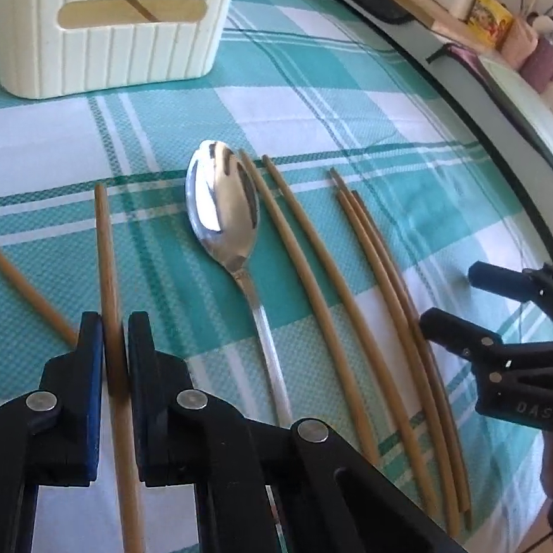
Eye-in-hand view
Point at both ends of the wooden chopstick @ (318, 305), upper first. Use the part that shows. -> (241, 150) and (374, 467)
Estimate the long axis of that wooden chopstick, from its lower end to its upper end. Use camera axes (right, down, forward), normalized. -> [-0.39, -0.87, 0.30]
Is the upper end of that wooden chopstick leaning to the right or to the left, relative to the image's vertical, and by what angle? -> 23 degrees left
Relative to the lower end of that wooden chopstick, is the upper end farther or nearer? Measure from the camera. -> farther
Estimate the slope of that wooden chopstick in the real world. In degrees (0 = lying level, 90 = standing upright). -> 0 degrees
